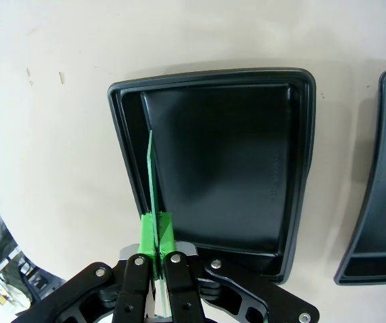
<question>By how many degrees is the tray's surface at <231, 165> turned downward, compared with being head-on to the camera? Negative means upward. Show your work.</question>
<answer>Normal (right, down, forward): (-0.30, 0.46, -0.84)
Result: 29</answer>
